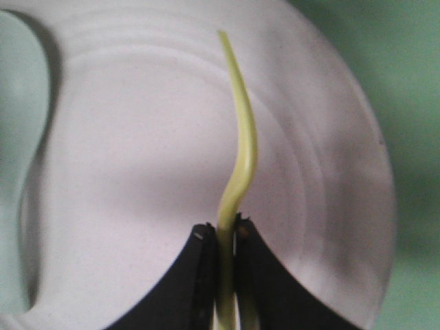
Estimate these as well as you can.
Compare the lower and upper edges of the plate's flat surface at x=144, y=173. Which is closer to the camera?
upper
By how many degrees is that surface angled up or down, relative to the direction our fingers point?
up by 13 degrees
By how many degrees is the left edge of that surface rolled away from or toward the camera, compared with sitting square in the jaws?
away by 4 degrees
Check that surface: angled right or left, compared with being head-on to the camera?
left
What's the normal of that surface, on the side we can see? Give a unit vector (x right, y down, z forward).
x=-0.07, y=0.15, z=-0.99
